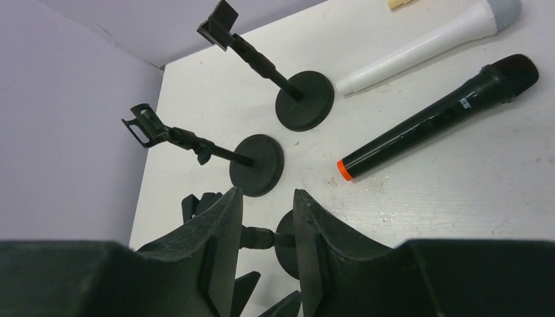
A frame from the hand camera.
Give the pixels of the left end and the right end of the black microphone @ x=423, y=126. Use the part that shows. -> x=340, y=172 and x=534, y=64
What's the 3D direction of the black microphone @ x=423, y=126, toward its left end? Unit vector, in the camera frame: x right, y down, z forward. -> [-0.74, 0.49, 0.46]
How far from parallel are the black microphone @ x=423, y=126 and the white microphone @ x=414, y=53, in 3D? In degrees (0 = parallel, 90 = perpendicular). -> 12°.
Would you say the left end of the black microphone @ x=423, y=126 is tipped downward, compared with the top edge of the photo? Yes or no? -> Yes.
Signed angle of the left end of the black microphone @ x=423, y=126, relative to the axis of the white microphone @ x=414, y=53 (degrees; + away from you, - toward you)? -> -5
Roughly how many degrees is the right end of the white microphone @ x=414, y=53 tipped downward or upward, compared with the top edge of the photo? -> Up by 26°.
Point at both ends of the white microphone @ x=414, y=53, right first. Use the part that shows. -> x=520, y=1 and x=337, y=91
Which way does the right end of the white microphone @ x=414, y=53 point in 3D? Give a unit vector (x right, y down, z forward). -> [0.78, -0.31, -0.55]
